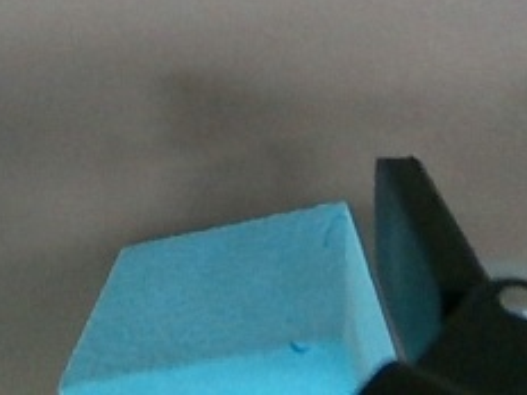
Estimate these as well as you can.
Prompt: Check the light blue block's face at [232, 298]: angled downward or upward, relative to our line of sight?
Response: Up

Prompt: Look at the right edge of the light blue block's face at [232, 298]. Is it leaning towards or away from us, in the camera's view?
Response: Towards

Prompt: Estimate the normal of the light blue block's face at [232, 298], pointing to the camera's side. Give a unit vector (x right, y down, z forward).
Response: (-0.25, -0.91, -0.32)

